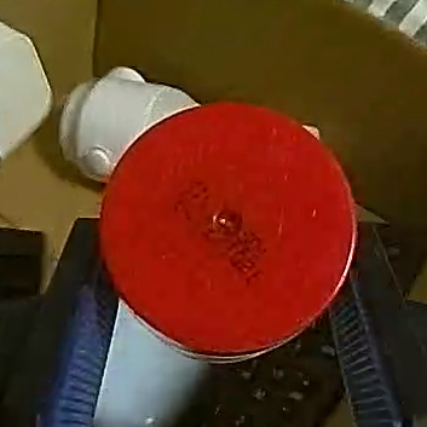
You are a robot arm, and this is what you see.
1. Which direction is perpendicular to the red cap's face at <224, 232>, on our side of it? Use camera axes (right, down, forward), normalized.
x=0.00, y=-0.20, z=-0.98
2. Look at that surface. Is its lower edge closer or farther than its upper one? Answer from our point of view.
closer
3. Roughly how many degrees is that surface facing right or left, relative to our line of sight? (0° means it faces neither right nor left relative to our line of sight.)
right by 1°
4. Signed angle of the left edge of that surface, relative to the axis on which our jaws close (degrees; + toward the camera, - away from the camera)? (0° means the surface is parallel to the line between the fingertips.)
1
